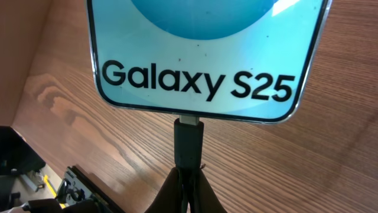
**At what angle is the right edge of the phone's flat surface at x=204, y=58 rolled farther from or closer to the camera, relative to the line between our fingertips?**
8 deg closer

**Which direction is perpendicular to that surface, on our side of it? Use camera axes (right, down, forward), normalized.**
[-0.13, 0.35, -0.93]

